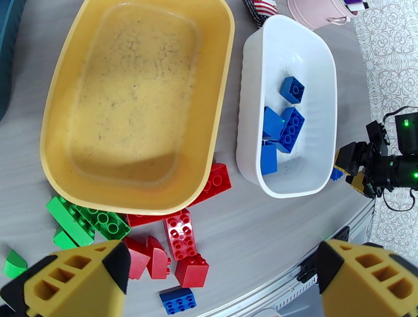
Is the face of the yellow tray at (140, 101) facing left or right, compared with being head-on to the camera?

right

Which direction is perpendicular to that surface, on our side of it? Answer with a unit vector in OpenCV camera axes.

(0.45, 0.10, -0.89)

